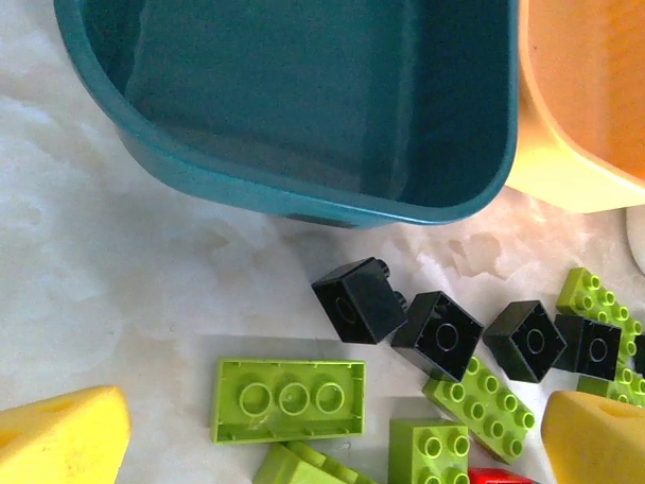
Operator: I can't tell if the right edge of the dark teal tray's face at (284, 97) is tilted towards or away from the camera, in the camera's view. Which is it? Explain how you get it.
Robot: Normal (right, down, forward): [0.38, -0.18, -0.91]
Result: away
